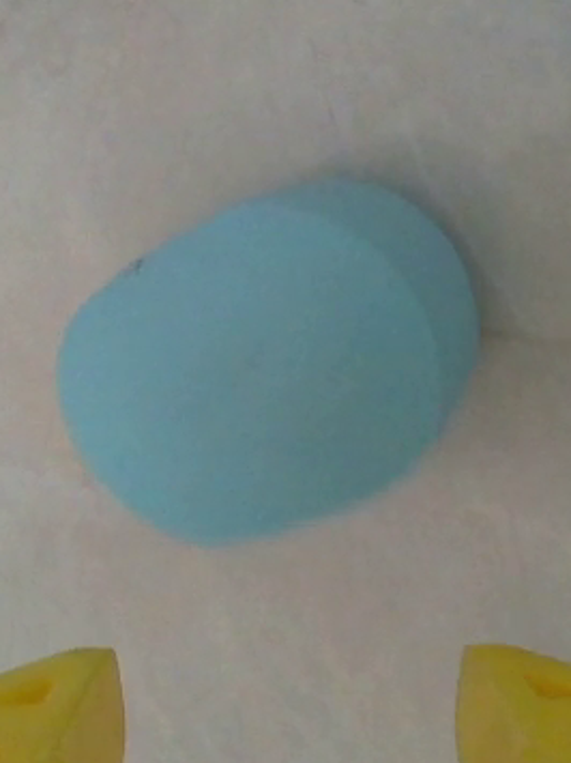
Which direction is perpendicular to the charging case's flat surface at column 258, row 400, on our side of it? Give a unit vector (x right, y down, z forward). x=-0.45, y=0.41, z=-0.80
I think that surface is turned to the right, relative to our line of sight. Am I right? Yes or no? No.
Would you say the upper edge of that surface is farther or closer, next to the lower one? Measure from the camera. Closer.
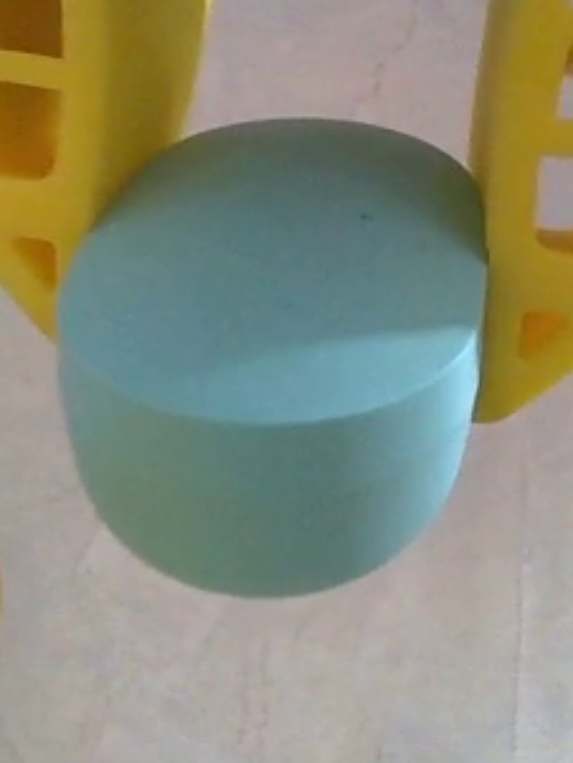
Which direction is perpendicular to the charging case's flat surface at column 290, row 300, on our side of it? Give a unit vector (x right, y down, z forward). x=-0.01, y=-0.70, z=-0.72
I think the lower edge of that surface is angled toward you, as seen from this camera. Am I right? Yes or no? Yes.
